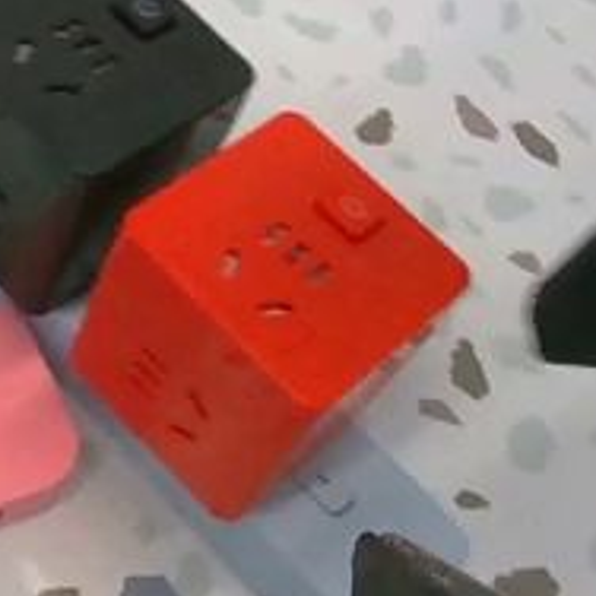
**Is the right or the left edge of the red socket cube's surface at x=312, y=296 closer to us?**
Left.

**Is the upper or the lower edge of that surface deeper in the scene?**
Upper.

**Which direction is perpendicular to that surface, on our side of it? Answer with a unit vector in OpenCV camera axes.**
[0.34, -0.51, -0.79]

